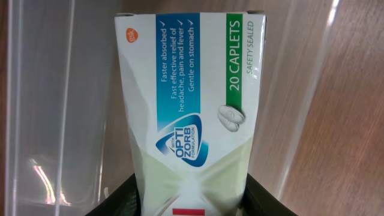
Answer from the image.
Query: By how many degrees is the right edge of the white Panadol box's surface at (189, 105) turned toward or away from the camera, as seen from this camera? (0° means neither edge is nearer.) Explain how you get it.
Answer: Normal (right, down, forward): x=-0.06, y=0.12, z=-0.99
Result: 4° toward the camera
